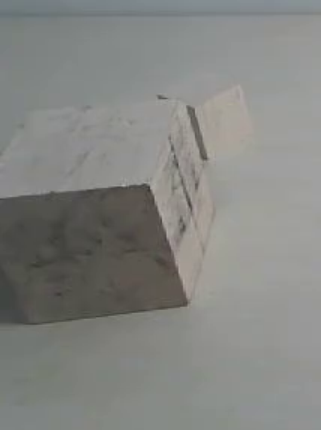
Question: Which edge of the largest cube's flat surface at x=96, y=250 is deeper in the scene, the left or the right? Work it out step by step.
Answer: Normal (right, down, forward): x=-0.24, y=0.60, z=-0.76
Result: Left

